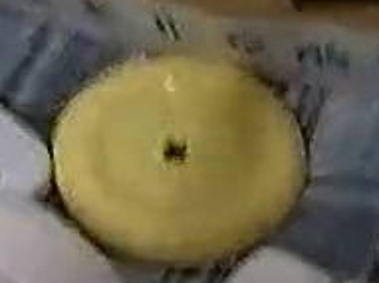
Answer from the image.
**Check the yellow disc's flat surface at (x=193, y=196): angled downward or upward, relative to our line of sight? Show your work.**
Normal (right, down, forward): [-0.15, -0.45, -0.88]
Result: Up.

